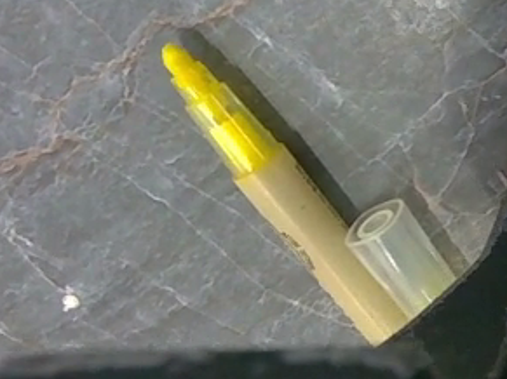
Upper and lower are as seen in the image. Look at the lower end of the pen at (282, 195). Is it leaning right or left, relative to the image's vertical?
Right.
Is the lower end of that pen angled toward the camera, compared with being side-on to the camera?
No.
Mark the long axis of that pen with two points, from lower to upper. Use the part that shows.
(391, 336) and (167, 44)
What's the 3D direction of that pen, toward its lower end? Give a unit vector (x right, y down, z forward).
[0.58, 0.80, 0.17]
